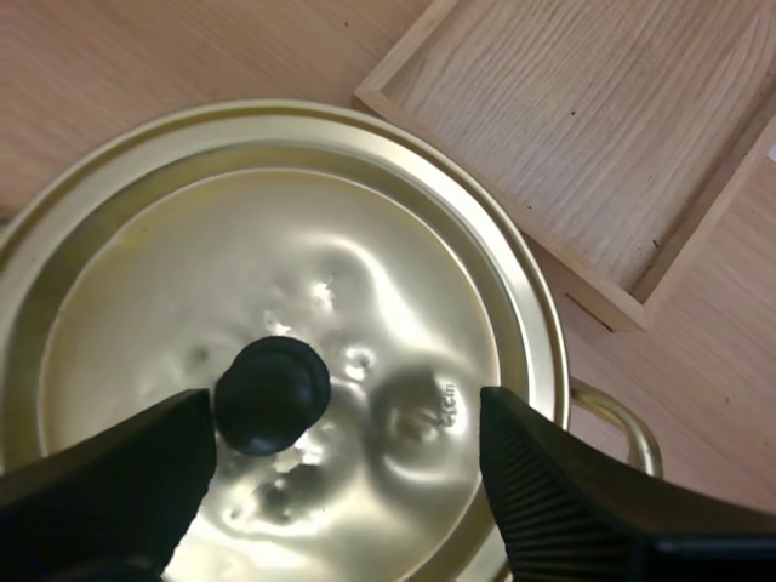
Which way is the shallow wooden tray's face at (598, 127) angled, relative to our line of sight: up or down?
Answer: up
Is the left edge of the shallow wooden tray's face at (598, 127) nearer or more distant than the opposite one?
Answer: nearer
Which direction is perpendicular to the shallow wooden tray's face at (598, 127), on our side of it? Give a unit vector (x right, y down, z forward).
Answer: x=0.11, y=-0.08, z=-0.99
